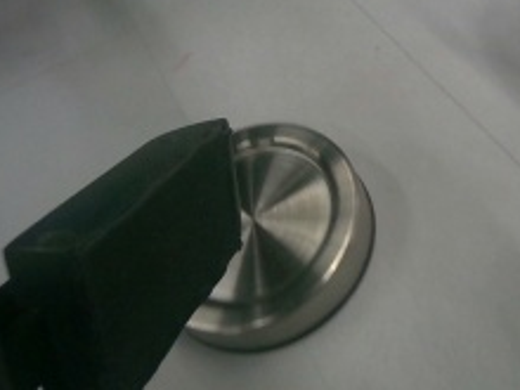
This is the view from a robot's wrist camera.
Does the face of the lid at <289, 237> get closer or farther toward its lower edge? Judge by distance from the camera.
closer
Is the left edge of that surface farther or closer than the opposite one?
farther
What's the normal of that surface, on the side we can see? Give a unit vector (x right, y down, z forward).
[-0.37, -0.45, -0.81]
